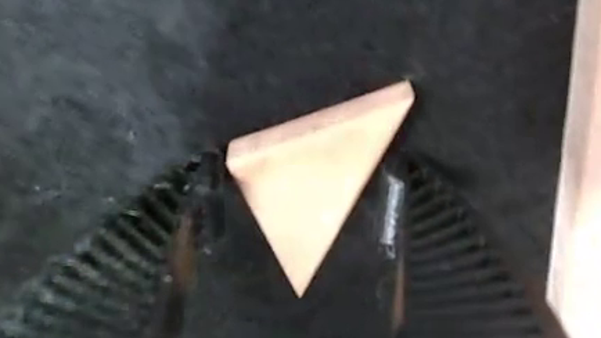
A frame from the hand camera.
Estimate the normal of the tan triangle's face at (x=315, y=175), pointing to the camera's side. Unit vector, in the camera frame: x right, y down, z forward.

[-0.04, 0.54, -0.84]

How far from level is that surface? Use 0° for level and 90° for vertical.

1°.

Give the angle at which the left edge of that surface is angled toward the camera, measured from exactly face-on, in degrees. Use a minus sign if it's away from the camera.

-1

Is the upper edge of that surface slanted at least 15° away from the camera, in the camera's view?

No.

